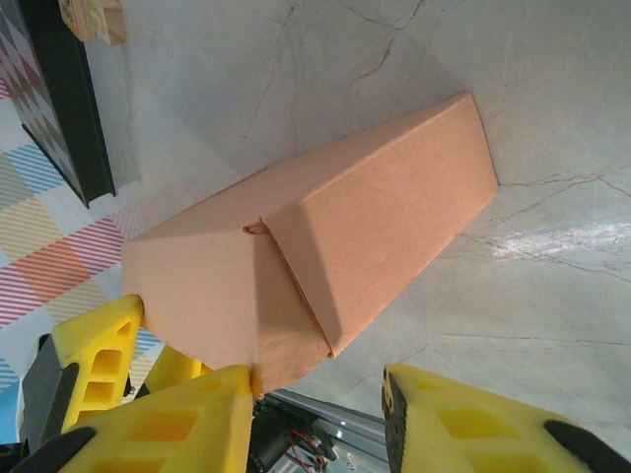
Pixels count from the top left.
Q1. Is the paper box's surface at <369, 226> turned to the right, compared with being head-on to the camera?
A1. yes

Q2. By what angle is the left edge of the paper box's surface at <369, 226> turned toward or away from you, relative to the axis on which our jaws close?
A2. toward me by 36°

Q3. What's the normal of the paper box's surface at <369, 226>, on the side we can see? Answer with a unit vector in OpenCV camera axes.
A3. x=0.59, y=-0.05, z=-0.80

